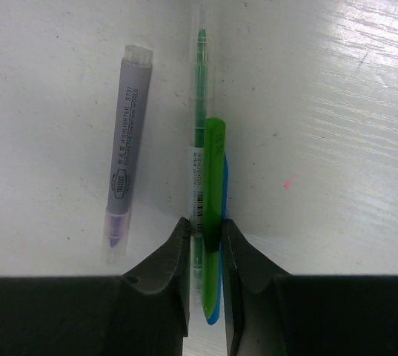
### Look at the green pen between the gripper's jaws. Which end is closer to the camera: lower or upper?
the upper end

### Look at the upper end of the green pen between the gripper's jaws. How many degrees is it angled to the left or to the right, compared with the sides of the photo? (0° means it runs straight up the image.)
to the right by 2°

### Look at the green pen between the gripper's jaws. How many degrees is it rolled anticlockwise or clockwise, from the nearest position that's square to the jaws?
clockwise by 3°

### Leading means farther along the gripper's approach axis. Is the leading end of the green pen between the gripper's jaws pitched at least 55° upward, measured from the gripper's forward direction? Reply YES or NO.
YES

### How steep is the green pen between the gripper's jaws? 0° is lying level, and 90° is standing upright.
6°

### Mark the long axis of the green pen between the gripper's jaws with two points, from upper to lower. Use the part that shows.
(215, 118) and (208, 318)

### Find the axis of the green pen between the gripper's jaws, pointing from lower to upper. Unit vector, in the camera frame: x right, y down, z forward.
(0.02, -0.93, -0.37)

